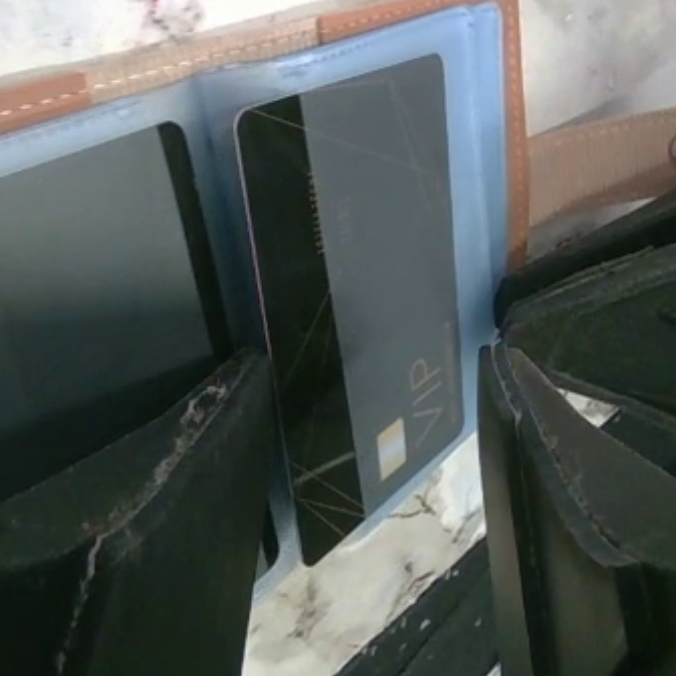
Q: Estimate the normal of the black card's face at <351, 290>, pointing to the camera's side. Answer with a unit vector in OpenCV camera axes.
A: [0.69, 0.24, -0.69]
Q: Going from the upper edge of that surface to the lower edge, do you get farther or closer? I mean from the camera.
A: Farther.
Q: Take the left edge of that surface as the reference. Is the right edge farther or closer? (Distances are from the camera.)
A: Farther.
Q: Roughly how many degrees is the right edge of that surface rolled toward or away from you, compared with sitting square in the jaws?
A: Away by 48 degrees.
